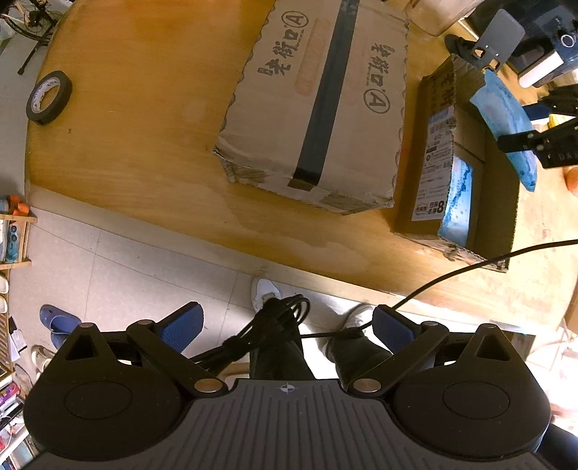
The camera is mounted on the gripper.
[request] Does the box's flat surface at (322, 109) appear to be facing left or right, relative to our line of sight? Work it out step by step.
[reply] Normal (right, down, forward): (0.15, -0.01, -0.99)
Result: right
